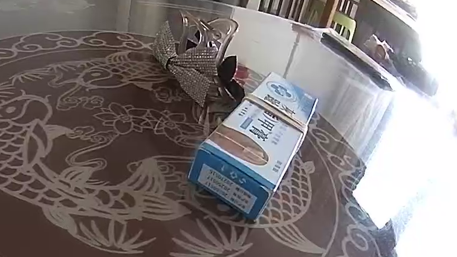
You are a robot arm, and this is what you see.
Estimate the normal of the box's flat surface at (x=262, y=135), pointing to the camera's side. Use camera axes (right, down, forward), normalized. x=0.35, y=-0.79, z=-0.50
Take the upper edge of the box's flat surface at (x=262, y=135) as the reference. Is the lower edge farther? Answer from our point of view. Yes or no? No
